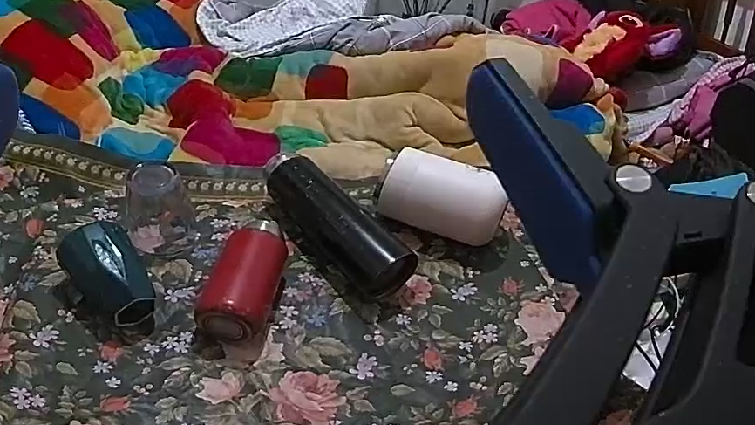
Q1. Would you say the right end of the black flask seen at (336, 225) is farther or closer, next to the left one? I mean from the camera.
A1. closer

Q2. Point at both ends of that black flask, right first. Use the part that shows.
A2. (401, 287) and (272, 160)

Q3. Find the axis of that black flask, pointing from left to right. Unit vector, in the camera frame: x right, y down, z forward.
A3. [0.63, 0.58, -0.51]

